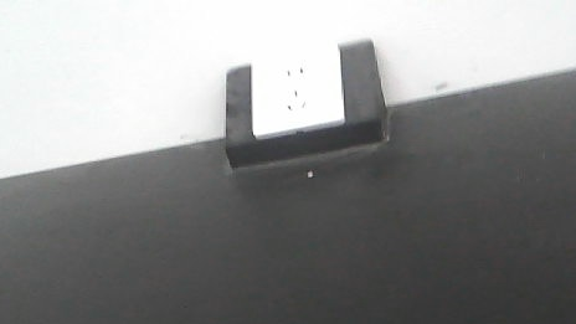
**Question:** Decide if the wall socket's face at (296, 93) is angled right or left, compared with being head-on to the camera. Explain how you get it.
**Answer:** Normal (right, down, forward): (-0.28, -0.54, -0.79)
Result: Left

